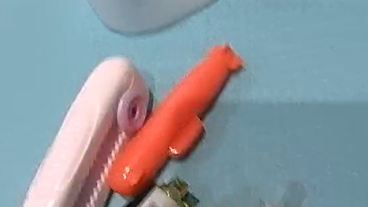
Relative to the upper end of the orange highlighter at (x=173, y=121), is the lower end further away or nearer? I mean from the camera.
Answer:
nearer
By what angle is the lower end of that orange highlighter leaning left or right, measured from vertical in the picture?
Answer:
left by 38 degrees
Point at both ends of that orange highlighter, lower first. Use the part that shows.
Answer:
(x=117, y=196) and (x=232, y=48)
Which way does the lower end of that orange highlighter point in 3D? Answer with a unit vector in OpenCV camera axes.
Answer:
[-0.57, 0.72, -0.38]
